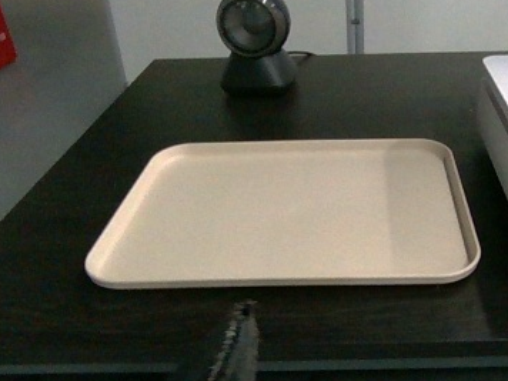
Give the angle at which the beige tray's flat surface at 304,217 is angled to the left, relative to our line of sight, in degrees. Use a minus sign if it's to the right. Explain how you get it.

Normal (right, down, forward): [-0.13, -0.85, -0.51]
Result: 9

